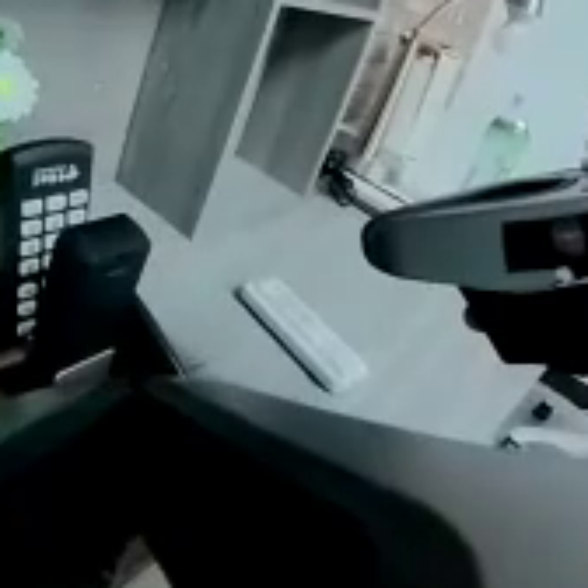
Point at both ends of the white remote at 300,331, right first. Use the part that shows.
355,386 and 246,278
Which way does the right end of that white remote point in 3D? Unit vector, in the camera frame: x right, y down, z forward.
x=0.70, y=0.67, z=-0.26
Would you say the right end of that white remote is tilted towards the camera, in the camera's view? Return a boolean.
True
